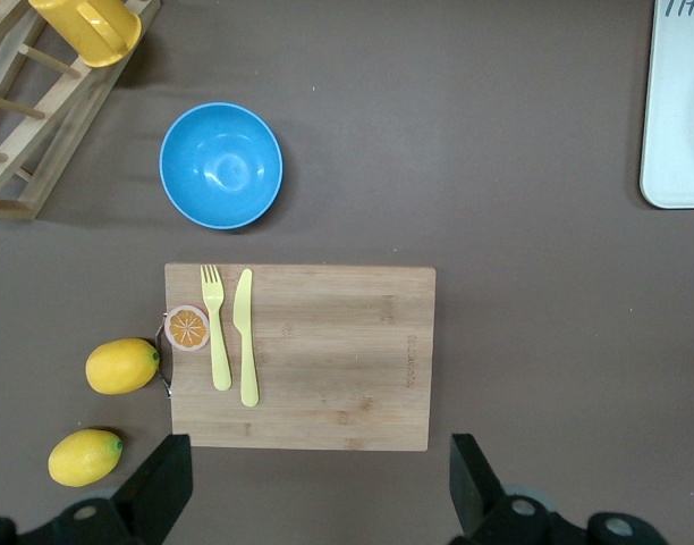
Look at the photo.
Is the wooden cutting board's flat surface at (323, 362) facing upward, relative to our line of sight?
no
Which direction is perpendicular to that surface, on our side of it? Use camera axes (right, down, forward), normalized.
x=-0.01, y=0.13, z=-0.99
